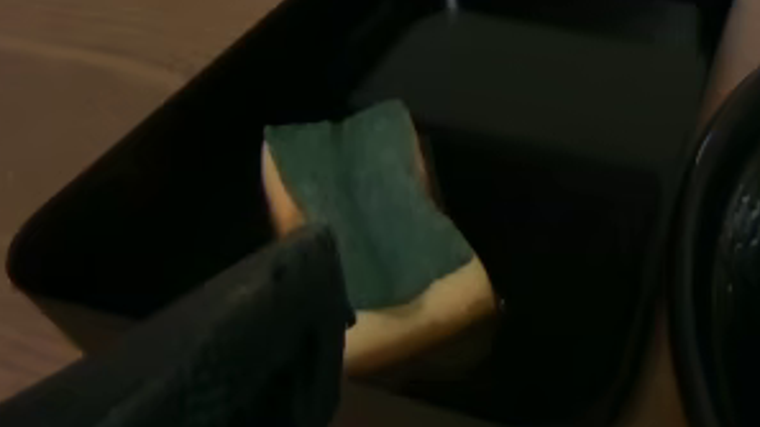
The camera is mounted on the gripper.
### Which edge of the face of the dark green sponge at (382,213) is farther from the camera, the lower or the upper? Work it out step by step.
Normal (right, down, forward): (-0.18, -0.63, -0.75)
Result: upper

